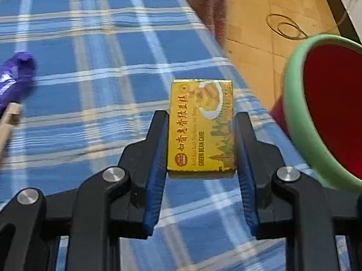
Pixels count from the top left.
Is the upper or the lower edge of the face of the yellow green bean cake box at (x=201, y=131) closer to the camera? the lower edge
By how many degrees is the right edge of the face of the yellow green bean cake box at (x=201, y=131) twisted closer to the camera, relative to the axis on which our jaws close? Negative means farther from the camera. -2
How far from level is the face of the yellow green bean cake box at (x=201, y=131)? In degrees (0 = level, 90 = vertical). 21°
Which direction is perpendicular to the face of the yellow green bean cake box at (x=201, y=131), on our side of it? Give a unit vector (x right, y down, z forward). (-0.03, -0.28, -0.96)
